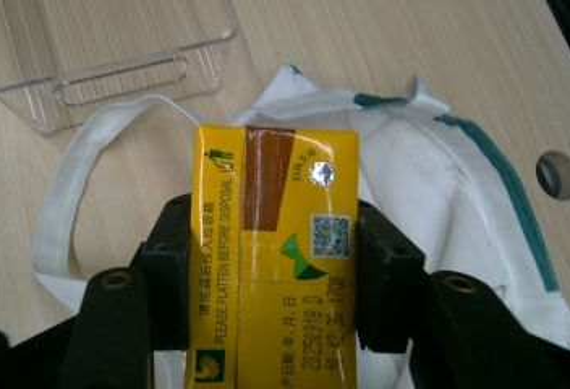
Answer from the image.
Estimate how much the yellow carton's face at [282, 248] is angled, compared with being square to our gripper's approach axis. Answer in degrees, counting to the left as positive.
-4
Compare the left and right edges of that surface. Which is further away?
The right edge
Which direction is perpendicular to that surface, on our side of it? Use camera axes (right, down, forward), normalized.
x=0.22, y=-0.14, z=-0.96
